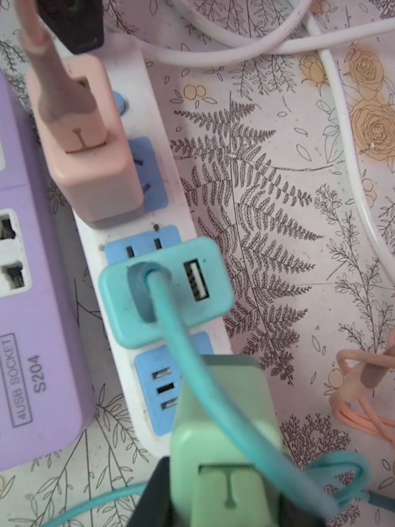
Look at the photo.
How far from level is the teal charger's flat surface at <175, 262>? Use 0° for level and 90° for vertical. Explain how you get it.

Normal (right, down, forward): x=0.15, y=-0.20, z=-0.97
Up: x=0.12, y=-0.20, z=-0.97
Result: 2°

